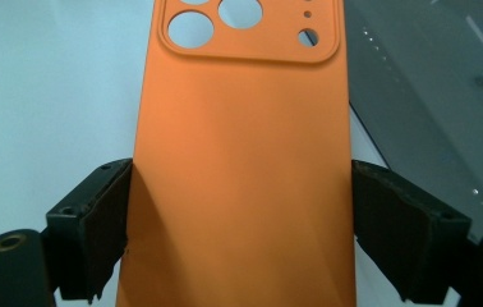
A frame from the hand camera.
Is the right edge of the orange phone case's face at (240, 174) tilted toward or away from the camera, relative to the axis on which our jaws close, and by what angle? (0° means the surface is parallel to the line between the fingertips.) toward the camera by 2°
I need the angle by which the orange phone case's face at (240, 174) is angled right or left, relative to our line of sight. right by 5°
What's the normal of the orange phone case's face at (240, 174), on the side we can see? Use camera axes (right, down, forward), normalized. x=0.08, y=-0.19, z=-0.98
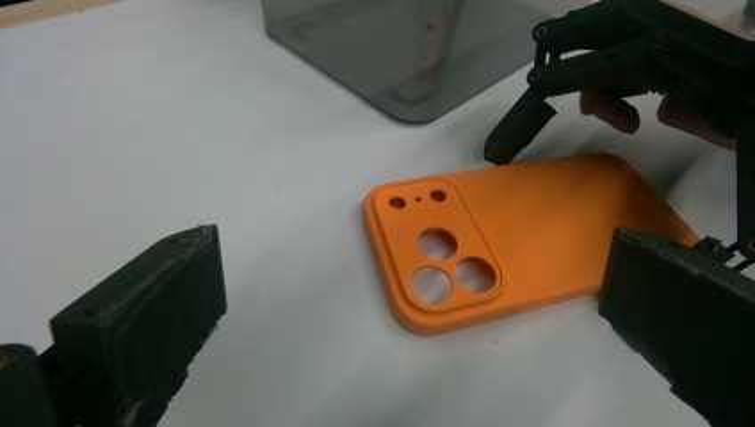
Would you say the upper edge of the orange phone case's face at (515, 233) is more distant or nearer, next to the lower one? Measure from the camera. more distant
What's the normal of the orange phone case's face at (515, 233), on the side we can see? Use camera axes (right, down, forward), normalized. x=0.11, y=-0.61, z=-0.79
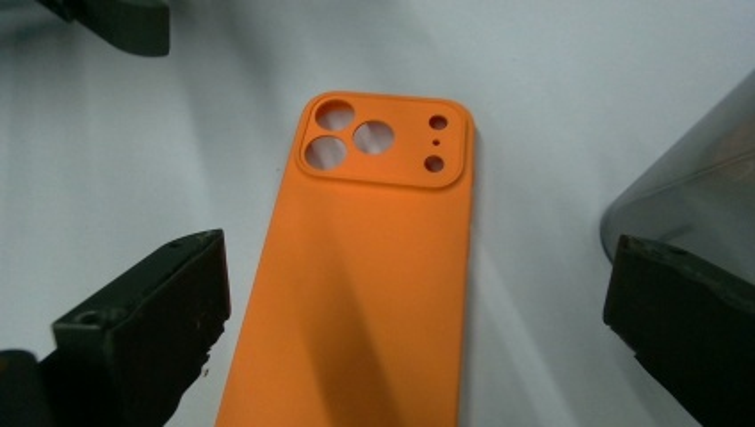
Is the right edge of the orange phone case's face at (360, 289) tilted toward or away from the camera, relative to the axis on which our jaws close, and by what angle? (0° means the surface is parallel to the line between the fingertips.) toward the camera by 5°
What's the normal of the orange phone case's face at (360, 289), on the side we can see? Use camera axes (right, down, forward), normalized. x=-0.07, y=-0.39, z=-0.92
